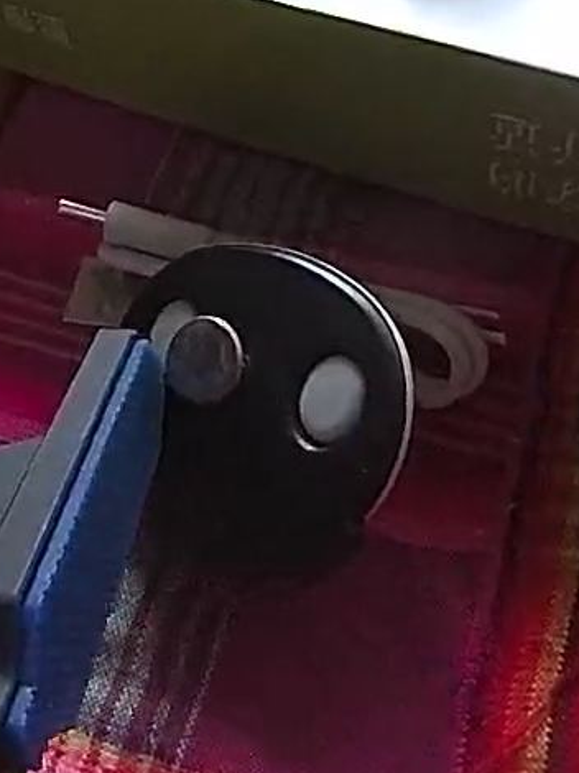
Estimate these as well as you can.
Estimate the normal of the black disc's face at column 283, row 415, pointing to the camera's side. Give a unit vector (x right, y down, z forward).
(-0.32, 0.02, -0.95)
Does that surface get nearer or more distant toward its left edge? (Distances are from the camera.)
More distant
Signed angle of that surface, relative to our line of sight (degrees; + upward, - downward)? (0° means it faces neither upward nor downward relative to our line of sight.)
-3
